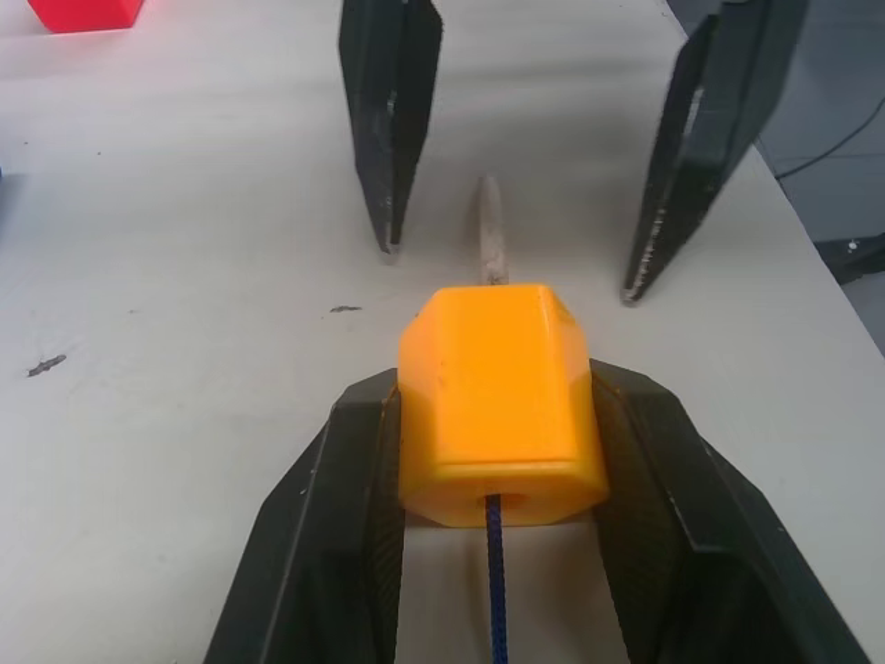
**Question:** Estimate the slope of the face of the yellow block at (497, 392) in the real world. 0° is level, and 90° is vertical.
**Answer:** 4°.

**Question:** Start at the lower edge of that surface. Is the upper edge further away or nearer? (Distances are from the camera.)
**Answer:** Further away.

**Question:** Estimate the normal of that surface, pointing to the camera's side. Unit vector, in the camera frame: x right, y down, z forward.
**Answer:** [-0.10, -0.56, -0.82]

